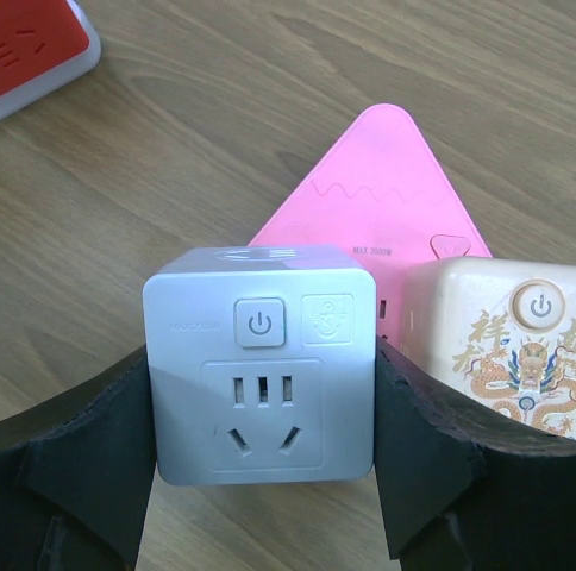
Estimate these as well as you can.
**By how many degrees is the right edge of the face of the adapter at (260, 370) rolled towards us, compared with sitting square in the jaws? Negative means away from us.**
-2

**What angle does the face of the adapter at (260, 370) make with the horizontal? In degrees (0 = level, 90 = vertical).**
21 deg

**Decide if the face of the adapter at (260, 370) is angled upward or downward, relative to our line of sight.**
Downward

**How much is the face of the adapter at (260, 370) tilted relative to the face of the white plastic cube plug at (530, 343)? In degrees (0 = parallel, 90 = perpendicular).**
12 deg

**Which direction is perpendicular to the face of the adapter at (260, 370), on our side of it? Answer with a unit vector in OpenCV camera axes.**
x=0.05, y=0.13, z=-0.99

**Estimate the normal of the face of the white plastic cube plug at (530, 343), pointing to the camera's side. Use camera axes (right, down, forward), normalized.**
x=-0.07, y=-0.04, z=-1.00

